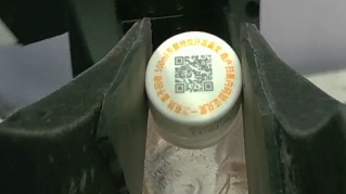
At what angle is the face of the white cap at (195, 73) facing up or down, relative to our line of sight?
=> 25° up
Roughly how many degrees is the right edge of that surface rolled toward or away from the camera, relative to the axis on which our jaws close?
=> 2° away from the camera
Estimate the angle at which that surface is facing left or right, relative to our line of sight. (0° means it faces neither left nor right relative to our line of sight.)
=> 2° left
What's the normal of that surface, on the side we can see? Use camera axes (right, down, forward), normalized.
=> (-0.07, -0.38, -0.92)
